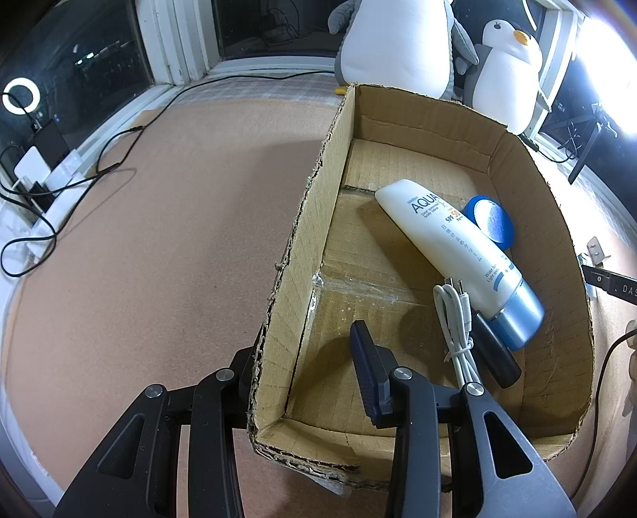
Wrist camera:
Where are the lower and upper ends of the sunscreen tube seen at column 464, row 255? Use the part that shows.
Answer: column 530, row 339 and column 386, row 180
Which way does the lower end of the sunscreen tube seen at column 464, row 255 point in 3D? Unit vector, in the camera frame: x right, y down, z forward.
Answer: x=0.52, y=0.71, z=-0.48
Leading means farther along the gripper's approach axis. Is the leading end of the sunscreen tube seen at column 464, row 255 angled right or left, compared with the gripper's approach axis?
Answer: left
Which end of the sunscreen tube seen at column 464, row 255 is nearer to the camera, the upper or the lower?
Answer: lower
